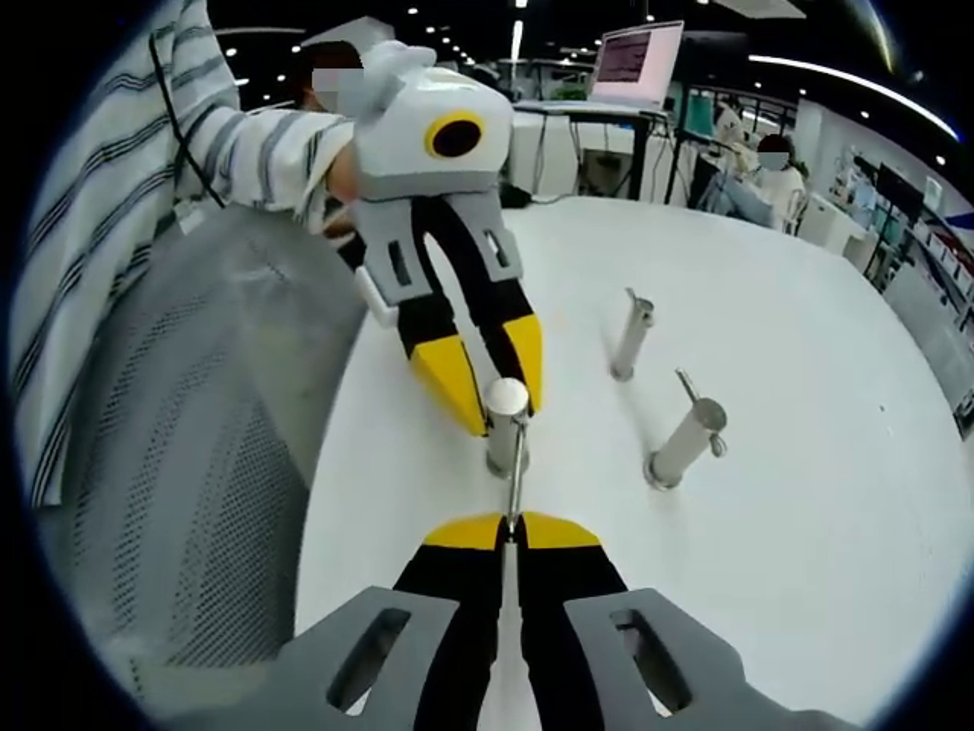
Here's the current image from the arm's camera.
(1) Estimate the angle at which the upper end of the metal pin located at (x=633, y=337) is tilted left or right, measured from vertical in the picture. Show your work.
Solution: Ends: upper (x=648, y=294); lower (x=617, y=379)
Result: Right by 20 degrees.
